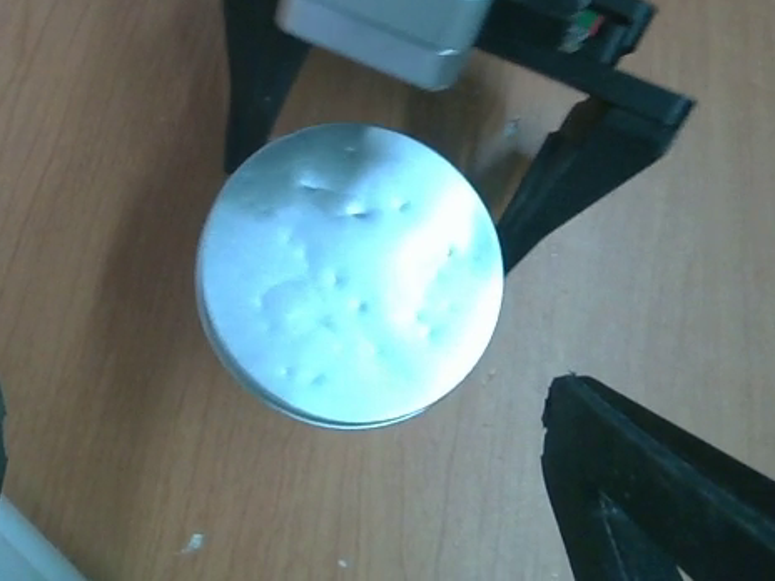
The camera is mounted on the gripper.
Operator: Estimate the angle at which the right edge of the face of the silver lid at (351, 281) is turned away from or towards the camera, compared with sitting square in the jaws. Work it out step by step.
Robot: Normal (right, down, forward): [0.22, -0.17, -0.96]
Line between the fingertips: [0.99, -0.01, 0.17]
Result: 3 degrees away
